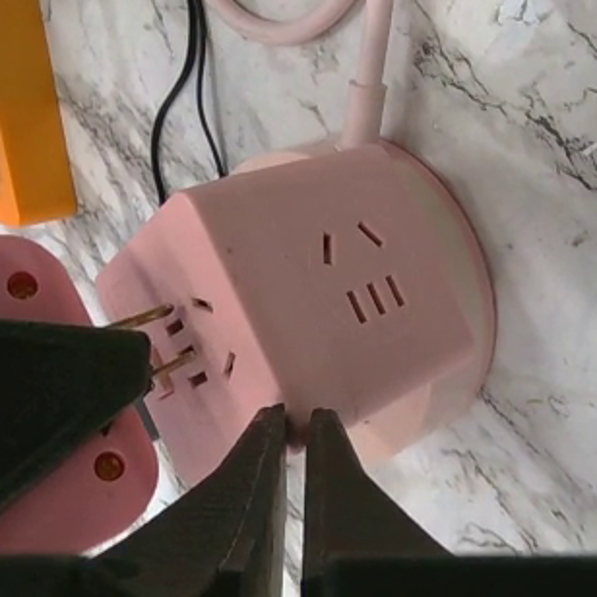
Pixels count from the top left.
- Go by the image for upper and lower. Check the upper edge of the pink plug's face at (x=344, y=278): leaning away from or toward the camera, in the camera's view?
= Away
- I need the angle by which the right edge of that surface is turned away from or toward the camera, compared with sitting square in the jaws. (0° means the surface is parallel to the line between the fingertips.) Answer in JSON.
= {"direction": "away", "degrees": 33}
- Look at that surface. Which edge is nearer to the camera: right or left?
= Left
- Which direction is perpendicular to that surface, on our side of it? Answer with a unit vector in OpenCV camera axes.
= [0.50, -0.32, -0.80]
